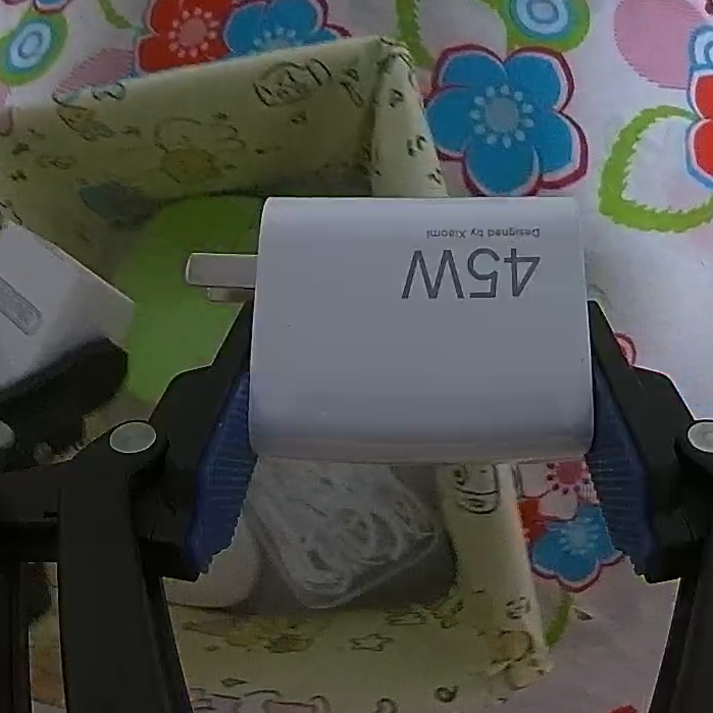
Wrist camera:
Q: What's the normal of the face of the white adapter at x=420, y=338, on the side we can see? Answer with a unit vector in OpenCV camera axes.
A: x=-0.11, y=-0.08, z=-0.99
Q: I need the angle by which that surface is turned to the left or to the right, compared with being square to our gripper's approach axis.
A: 1° left
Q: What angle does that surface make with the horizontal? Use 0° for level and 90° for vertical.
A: 2°
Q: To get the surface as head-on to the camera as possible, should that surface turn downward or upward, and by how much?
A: Turn it 6° down
